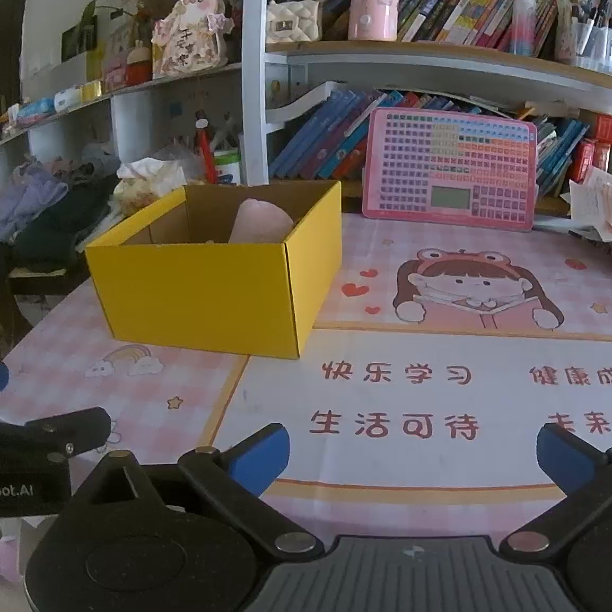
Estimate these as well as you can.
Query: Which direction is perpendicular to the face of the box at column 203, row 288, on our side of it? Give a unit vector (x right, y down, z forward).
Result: (-0.25, 0.53, -0.81)
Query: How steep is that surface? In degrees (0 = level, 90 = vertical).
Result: 90 degrees
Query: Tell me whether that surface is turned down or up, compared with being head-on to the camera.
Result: Down
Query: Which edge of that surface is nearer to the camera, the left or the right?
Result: The right edge
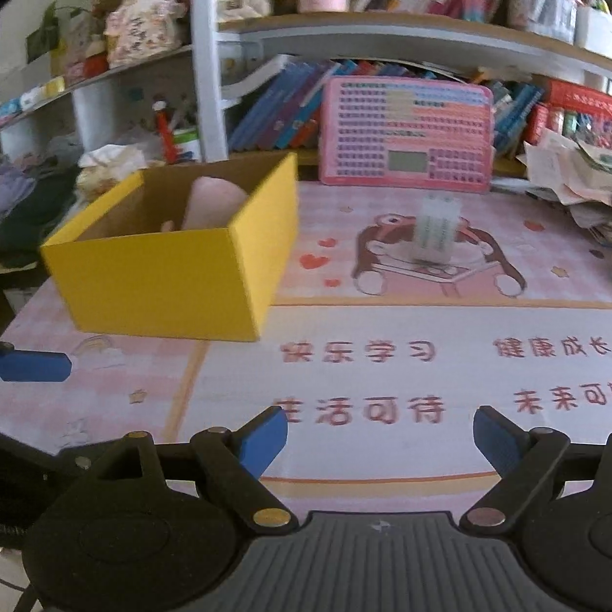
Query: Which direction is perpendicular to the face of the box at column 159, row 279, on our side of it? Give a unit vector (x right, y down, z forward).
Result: (-0.16, 0.64, -0.75)
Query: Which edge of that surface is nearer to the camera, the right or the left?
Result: The right edge
